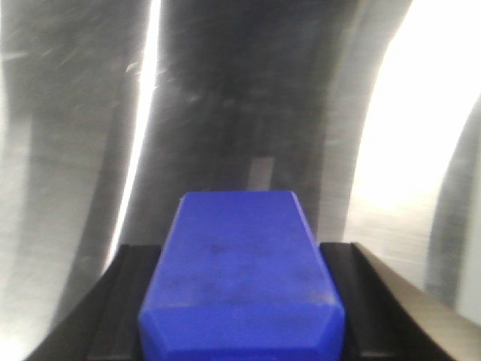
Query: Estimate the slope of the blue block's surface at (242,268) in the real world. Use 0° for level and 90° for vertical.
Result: 64°
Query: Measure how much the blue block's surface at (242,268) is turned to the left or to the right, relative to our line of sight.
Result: left by 4°
